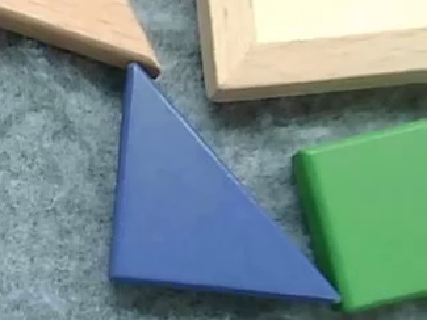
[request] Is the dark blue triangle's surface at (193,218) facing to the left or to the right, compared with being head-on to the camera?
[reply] Right
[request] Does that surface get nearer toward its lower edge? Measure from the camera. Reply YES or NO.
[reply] YES
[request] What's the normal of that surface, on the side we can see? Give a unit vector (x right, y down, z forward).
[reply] x=0.26, y=-0.25, z=-0.93
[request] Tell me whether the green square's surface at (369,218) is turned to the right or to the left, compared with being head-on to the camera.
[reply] Right
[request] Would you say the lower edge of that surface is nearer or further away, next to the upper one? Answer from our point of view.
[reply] Nearer
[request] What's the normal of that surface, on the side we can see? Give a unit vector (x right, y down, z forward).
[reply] x=0.20, y=-0.23, z=-0.95
